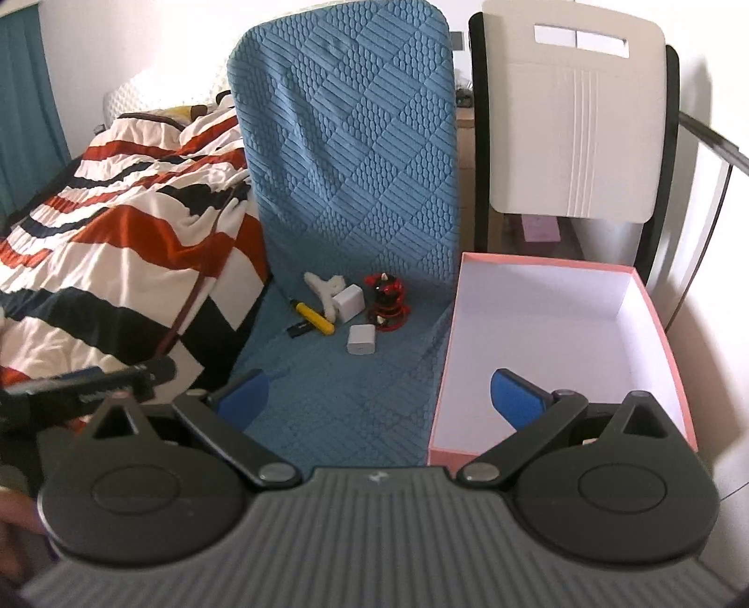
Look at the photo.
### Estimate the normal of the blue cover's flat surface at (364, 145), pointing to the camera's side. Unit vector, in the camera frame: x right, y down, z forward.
x=-0.25, y=0.59, z=-0.77

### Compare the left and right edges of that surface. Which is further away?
left

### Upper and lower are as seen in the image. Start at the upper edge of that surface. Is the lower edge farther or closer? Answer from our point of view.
farther

